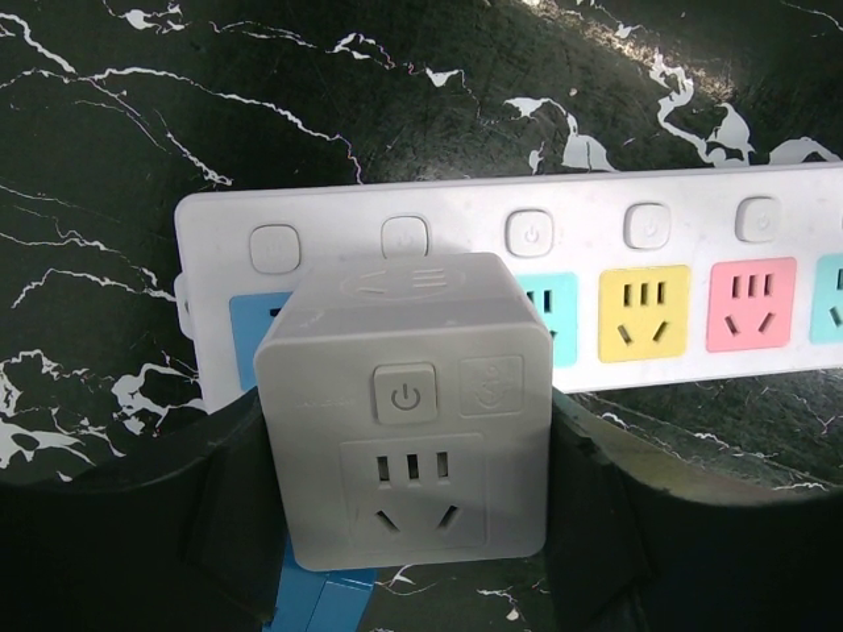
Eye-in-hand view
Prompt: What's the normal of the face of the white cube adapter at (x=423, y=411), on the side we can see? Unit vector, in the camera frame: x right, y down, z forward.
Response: x=0.02, y=0.29, z=-0.96

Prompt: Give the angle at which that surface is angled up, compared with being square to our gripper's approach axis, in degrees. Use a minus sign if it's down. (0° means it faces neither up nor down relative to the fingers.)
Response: 32

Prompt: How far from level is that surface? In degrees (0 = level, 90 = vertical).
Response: 7°

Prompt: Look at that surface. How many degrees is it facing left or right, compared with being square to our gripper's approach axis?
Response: 2° right

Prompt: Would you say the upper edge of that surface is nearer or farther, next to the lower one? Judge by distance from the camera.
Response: nearer

